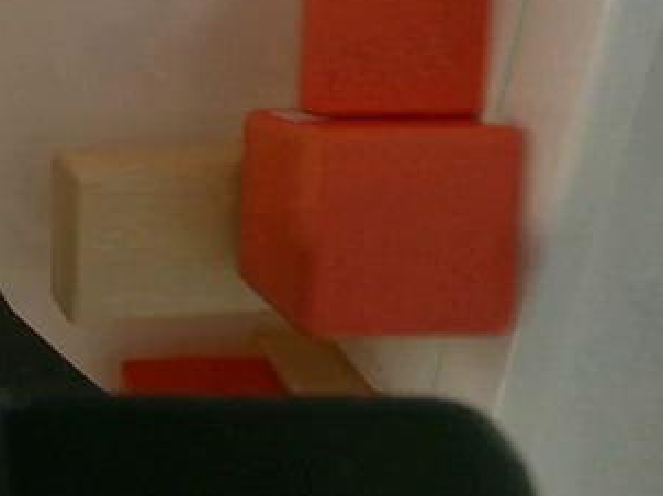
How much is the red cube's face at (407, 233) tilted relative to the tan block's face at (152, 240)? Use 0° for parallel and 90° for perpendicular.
3°.
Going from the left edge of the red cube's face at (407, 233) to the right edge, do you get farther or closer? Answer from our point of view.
Farther.
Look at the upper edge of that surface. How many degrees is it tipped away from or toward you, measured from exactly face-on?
13° toward.
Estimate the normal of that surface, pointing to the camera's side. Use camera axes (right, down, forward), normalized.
[0.45, 0.20, -0.87]
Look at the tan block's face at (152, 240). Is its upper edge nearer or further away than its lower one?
Nearer.
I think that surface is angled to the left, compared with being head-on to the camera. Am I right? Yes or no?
No.
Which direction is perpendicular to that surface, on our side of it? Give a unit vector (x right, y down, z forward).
[0.46, 0.26, -0.85]
